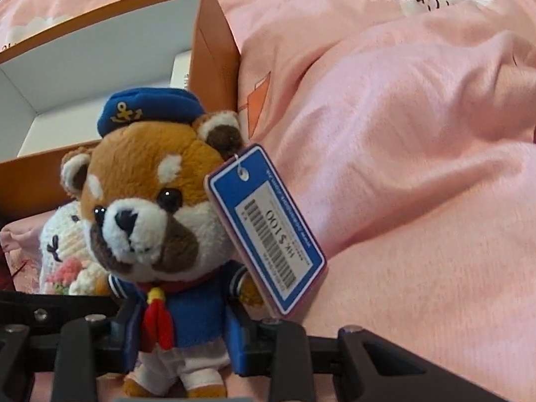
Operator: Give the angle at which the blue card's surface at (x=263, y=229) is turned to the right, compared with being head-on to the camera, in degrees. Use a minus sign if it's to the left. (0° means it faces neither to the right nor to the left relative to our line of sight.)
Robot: 51
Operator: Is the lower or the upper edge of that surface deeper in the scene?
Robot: upper
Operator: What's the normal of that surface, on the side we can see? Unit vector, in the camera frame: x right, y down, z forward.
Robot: x=0.77, y=-0.18, z=-0.61
